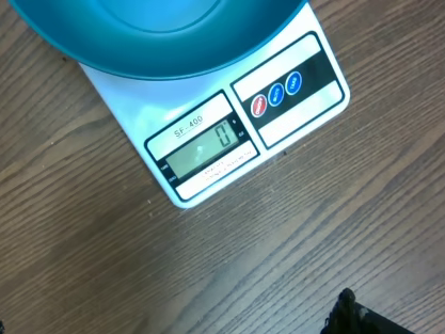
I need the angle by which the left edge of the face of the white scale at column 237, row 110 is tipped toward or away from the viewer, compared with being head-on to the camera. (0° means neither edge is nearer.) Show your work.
Normal (right, down, forward): [0.22, 0.19, -0.96]
Result: Toward the viewer by 15 deg.
